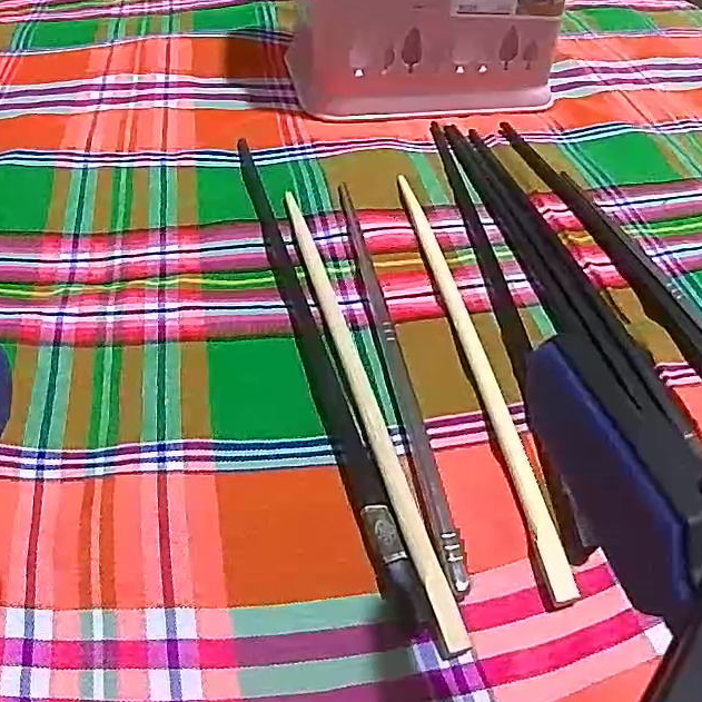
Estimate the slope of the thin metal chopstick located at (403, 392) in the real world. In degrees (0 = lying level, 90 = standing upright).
0°

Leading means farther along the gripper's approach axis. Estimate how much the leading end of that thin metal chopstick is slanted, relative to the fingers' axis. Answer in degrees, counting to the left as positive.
5

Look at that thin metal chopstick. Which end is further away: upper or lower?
the upper end

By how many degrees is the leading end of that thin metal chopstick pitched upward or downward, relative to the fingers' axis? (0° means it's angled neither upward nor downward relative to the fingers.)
16° upward

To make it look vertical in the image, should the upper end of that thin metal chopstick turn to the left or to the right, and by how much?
turn it 17° to the right

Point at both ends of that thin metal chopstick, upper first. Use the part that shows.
(339, 186) and (462, 597)

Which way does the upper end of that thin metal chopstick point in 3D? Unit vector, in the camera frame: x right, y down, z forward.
(-0.19, -0.74, 0.65)

